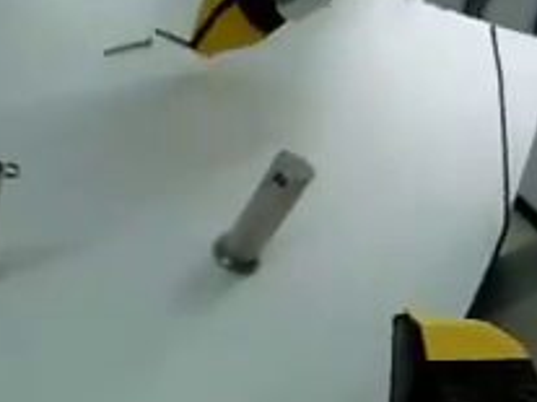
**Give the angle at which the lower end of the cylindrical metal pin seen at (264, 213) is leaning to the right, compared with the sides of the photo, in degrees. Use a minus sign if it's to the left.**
-34

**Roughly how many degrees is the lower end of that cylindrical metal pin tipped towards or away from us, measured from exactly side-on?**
38° away from us

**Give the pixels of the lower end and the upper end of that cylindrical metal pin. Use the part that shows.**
(226, 267) and (300, 157)

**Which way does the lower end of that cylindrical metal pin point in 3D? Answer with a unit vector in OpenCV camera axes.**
x=-0.44, y=0.68, z=0.59

